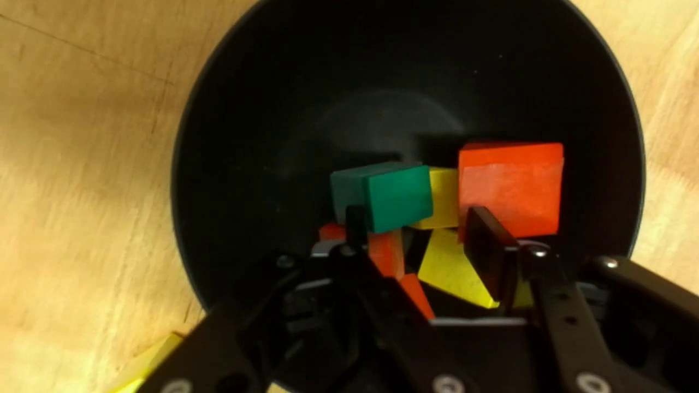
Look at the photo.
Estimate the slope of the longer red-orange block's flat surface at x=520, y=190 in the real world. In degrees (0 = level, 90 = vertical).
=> 4 degrees
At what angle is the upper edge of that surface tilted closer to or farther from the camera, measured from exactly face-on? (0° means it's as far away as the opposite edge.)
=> 12 degrees closer to the camera
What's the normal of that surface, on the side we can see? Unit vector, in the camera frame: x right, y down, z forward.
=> x=0.03, y=0.20, z=-0.98
